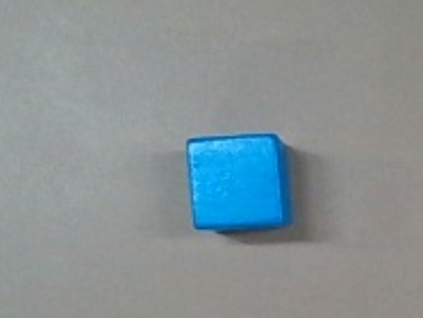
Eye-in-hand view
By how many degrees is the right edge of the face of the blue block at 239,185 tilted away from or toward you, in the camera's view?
8 degrees toward me
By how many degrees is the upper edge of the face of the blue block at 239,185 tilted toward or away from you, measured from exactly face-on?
2 degrees away from me
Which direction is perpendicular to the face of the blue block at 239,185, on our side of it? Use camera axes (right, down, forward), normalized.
[-0.18, -0.06, -0.98]
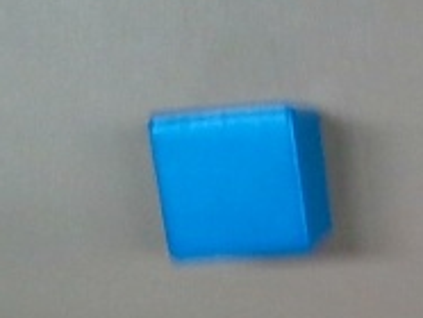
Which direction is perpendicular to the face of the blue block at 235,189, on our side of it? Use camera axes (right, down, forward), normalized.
[-0.25, 0.08, -0.96]
